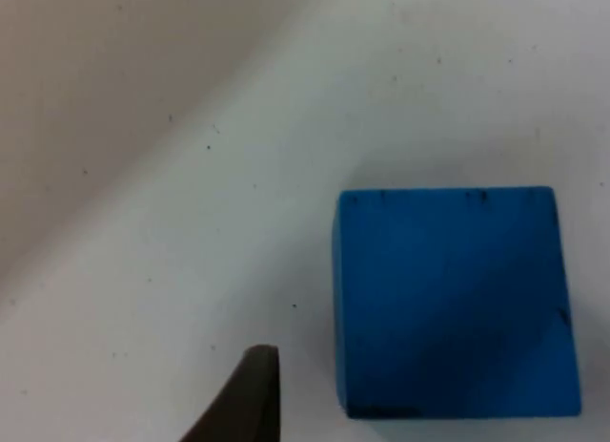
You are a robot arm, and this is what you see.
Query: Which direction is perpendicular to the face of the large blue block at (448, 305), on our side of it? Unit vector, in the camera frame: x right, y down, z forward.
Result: [0.01, -0.26, -0.97]
